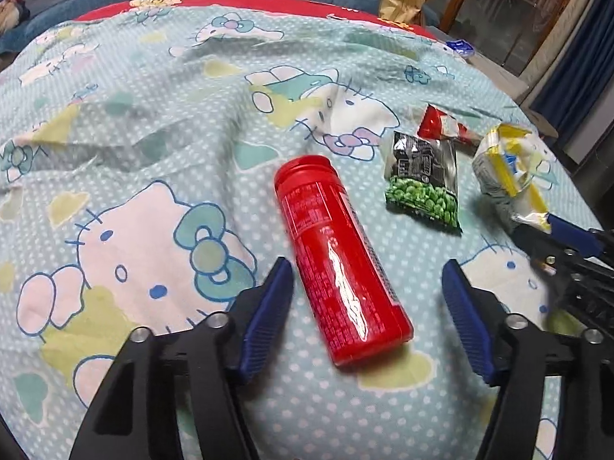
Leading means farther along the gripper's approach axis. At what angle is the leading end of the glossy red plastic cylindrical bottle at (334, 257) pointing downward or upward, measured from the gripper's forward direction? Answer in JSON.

{"direction": "up", "degrees": 38}

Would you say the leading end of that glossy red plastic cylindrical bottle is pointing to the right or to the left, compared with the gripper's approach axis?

Left.

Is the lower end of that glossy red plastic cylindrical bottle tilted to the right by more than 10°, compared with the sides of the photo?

Yes.

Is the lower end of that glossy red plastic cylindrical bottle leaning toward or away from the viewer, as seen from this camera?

Toward.

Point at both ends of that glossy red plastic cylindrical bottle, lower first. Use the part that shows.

(374, 355) and (300, 157)

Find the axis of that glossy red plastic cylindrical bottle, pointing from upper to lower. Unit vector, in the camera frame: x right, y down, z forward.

(0.25, 0.82, -0.52)

